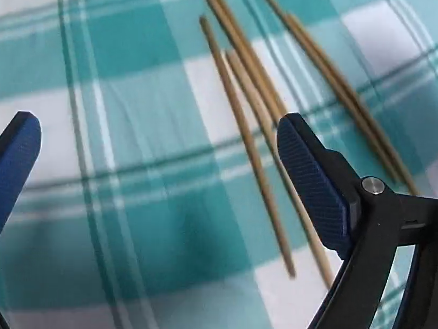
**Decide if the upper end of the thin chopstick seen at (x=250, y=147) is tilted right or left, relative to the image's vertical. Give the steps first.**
Ends: upper (x=201, y=16); lower (x=293, y=277)
Result: left

